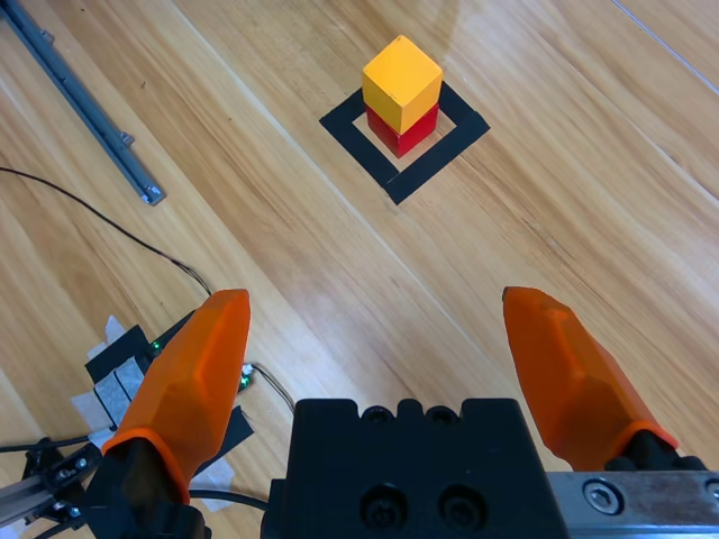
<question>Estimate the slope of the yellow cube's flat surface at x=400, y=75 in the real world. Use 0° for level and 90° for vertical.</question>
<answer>0°</answer>
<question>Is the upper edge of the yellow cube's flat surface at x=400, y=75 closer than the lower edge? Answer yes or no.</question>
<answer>no</answer>
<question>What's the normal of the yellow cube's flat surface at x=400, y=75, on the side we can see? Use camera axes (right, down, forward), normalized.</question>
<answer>x=-0.09, y=-0.16, z=-0.98</answer>
